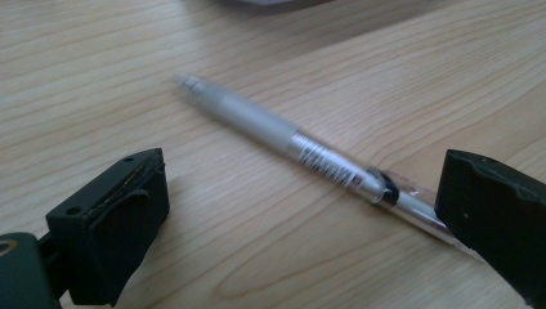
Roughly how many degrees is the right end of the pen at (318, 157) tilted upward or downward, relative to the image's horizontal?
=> Downward by 29°.
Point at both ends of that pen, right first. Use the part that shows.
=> (486, 251) and (177, 78)
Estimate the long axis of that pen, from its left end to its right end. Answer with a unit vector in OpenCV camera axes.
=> [0.87, 0.49, -0.09]
